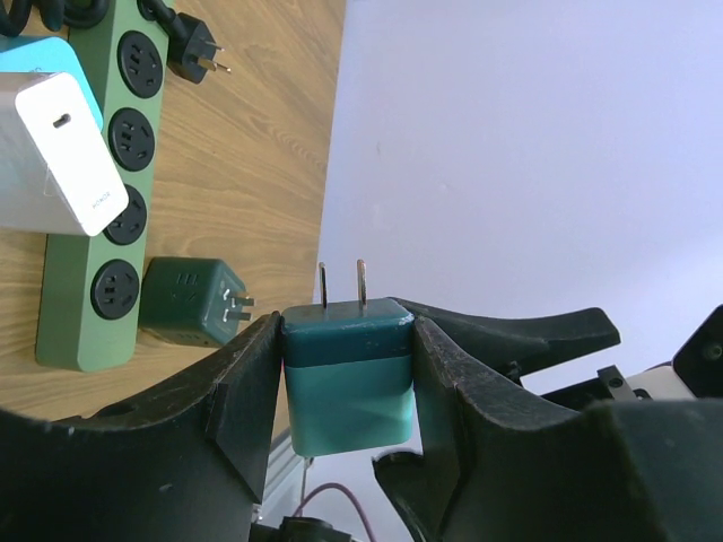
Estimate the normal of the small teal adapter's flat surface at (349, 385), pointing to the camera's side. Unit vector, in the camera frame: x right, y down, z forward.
[0.16, 0.17, -0.97]
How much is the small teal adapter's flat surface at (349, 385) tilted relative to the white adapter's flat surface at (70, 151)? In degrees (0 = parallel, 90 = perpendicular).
68 degrees
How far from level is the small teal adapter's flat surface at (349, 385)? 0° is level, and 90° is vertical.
68 degrees
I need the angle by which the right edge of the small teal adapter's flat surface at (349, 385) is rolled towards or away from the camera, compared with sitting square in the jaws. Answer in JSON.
{"direction": "away", "degrees": 10}
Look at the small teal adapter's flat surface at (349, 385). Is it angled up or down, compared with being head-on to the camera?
down
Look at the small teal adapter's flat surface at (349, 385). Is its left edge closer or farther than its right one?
closer
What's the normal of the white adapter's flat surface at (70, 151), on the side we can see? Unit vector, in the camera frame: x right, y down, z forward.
[0.97, 0.10, -0.20]
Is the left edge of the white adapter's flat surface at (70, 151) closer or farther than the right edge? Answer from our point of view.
closer
